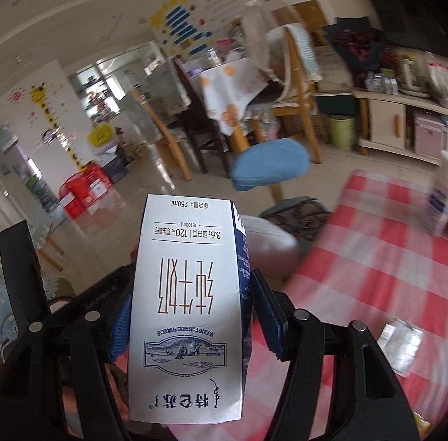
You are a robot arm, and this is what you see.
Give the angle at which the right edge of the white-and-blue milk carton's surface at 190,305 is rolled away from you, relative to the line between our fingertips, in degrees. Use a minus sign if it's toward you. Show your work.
Normal (right, down, forward): x=0.24, y=-0.51, z=-0.82
Line between the fingertips: x=0.99, y=0.00, z=0.13
Result: 8

